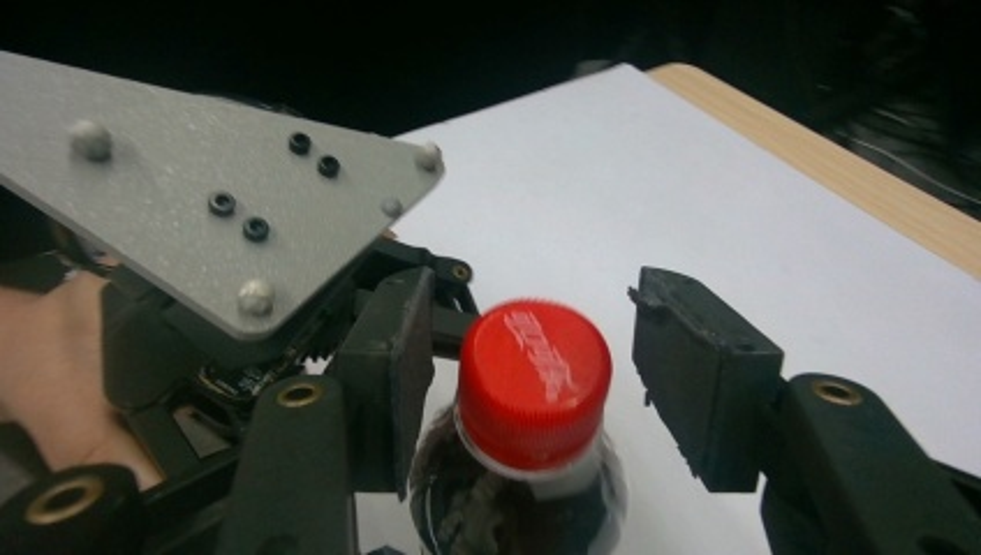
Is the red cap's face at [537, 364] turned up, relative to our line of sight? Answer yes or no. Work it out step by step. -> Normal (right, down, forward): (0.03, -0.67, -0.74)
Result: yes
